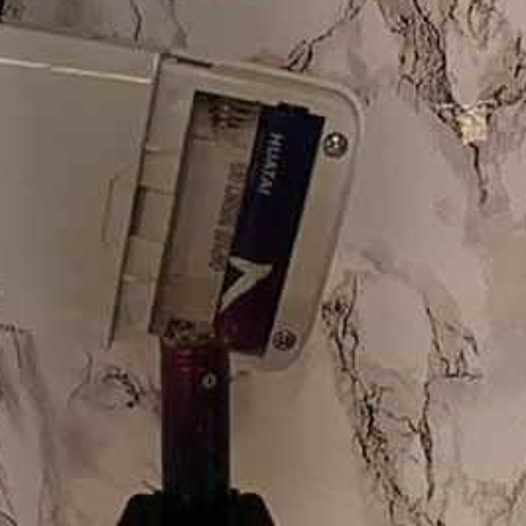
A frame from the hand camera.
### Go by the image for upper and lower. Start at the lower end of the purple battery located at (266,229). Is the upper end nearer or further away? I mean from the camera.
Nearer.

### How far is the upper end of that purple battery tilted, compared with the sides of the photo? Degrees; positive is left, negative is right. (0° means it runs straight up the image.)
-14

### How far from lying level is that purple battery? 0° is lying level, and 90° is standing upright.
4°.

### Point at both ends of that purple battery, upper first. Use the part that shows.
(295,108) and (235,350)

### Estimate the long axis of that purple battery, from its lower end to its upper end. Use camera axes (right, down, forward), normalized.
(0.23, -0.91, -0.36)

